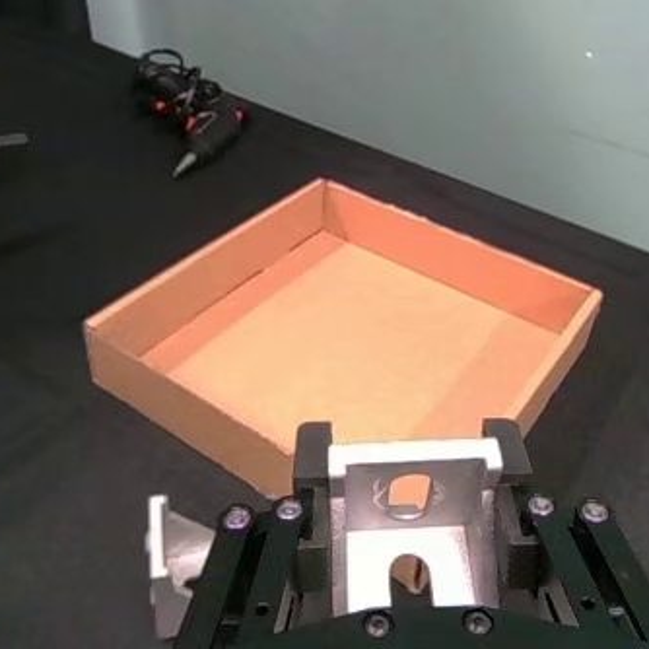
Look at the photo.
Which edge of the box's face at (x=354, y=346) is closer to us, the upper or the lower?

The lower edge.

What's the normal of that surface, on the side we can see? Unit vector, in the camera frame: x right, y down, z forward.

(0.05, -0.76, -0.64)

